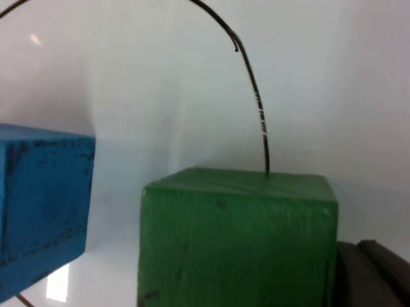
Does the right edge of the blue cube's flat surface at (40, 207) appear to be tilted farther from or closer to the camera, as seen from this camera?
Farther
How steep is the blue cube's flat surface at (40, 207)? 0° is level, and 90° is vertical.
90°
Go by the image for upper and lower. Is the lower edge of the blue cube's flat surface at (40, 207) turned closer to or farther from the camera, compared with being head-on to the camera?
Farther
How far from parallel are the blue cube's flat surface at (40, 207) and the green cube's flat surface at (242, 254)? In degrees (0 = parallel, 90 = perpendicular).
87°
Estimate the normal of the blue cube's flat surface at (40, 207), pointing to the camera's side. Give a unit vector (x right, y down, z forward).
x=0.97, y=0.11, z=-0.22
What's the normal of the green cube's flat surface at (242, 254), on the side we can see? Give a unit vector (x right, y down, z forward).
x=-0.17, y=0.00, z=-0.99
